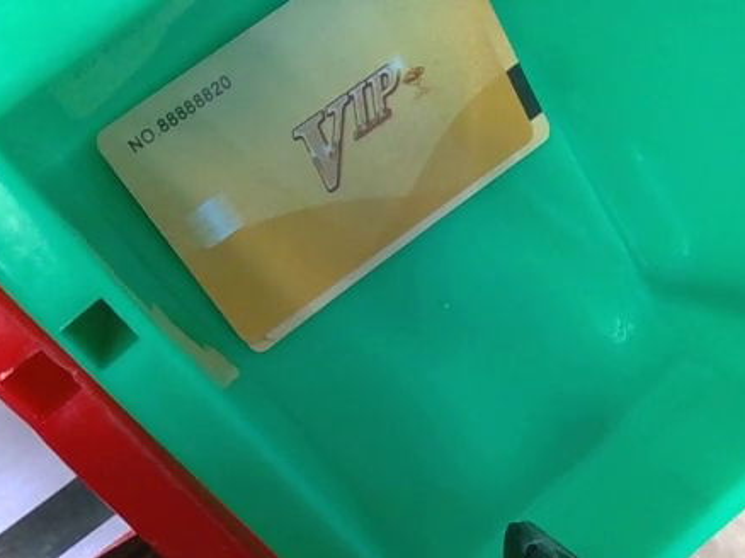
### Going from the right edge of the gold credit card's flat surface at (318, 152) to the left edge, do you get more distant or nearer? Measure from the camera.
nearer

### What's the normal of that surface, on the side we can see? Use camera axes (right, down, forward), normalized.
x=0.31, y=0.11, z=-0.94

